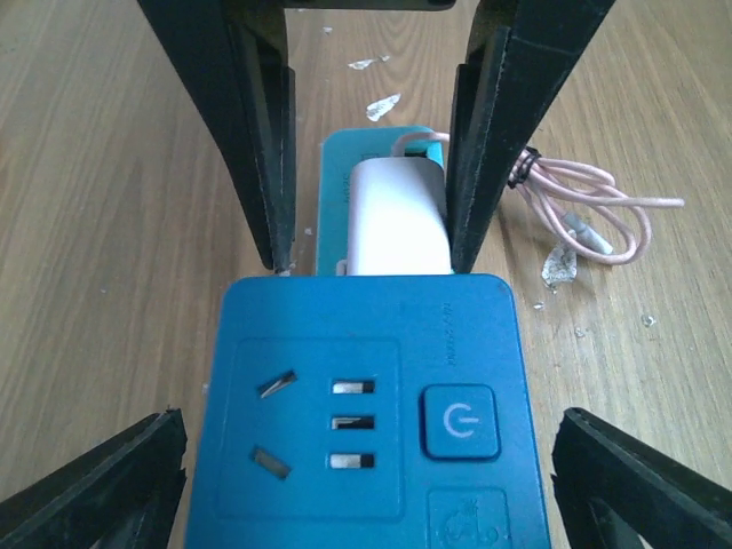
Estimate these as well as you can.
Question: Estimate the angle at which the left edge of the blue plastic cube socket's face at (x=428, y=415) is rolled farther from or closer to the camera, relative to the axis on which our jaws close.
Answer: farther from the camera by 1 deg

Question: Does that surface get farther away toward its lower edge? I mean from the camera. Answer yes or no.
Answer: no

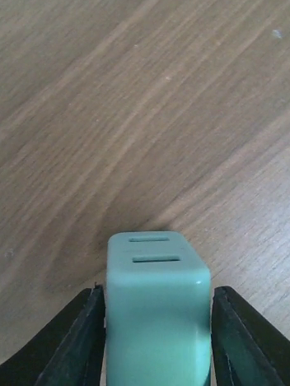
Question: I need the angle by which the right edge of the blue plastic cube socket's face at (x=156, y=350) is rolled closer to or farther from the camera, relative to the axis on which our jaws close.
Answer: farther from the camera by 6 deg

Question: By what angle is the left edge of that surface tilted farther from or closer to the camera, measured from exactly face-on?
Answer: closer to the camera by 7 deg

